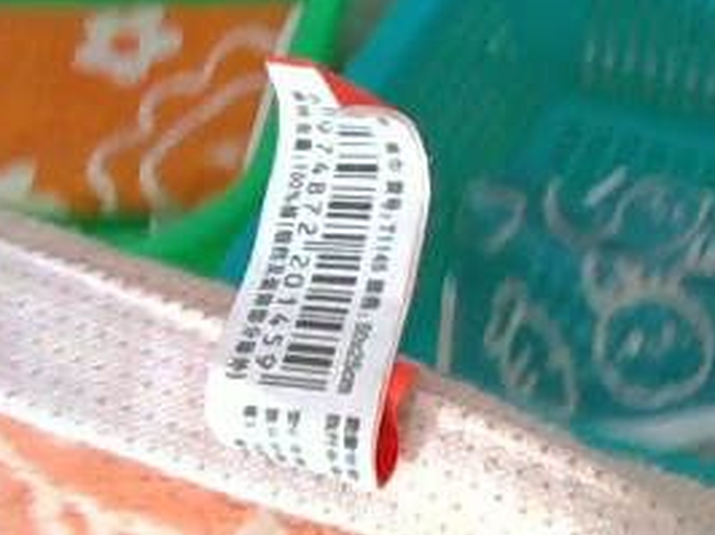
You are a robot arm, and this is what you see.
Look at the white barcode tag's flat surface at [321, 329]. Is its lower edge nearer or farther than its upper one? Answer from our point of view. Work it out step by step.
Normal (right, down, forward): x=-0.14, y=-0.46, z=-0.88
Result: Nearer

